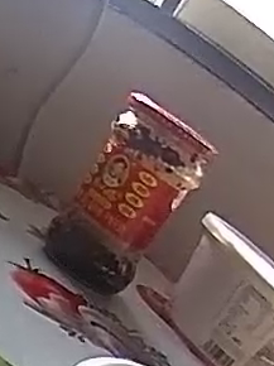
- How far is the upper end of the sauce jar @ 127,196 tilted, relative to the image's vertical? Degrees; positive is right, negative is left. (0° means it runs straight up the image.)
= 32
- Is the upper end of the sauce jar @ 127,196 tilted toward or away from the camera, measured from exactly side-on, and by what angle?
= toward by 7°
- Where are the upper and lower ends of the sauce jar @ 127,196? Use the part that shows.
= 176,116 and 76,277
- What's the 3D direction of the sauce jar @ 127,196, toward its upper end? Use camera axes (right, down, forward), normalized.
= x=0.55, y=-0.83, z=-0.10
